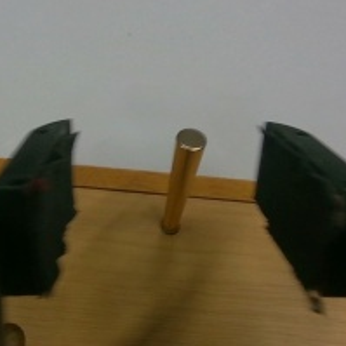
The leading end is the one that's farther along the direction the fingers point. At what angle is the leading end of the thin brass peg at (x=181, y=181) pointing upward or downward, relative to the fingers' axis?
Downward by 62°
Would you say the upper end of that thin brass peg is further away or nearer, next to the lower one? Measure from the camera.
Nearer
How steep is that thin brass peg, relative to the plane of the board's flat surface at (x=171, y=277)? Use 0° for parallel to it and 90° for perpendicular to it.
83°
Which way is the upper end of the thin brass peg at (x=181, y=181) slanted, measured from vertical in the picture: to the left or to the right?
To the right
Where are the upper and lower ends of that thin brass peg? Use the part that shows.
(x=194, y=129) and (x=167, y=233)
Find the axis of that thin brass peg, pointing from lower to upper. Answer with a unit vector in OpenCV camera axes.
x=0.15, y=-0.63, z=-0.76
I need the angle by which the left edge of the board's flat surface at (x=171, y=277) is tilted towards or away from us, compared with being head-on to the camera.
Towards us by 8°
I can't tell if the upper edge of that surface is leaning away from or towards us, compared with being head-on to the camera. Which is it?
Away from us
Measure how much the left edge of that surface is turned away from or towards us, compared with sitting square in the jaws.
Towards us by 3°
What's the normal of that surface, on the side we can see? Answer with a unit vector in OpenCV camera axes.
x=0.13, y=-0.54, z=-0.83
